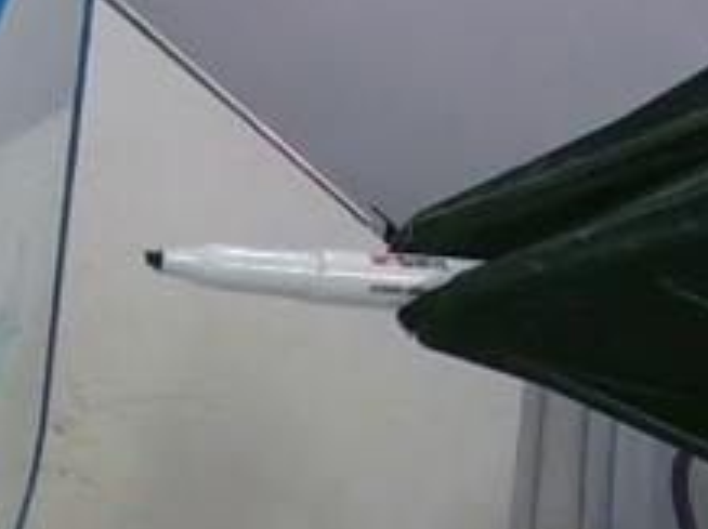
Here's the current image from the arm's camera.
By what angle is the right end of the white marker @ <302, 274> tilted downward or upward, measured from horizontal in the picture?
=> 4° down
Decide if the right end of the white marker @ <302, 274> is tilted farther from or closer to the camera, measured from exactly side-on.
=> Farther
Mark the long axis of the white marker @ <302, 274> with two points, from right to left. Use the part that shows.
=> <470, 285> and <145, 264>
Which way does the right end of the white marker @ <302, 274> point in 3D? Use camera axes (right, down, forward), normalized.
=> [0.90, 0.13, 0.42]
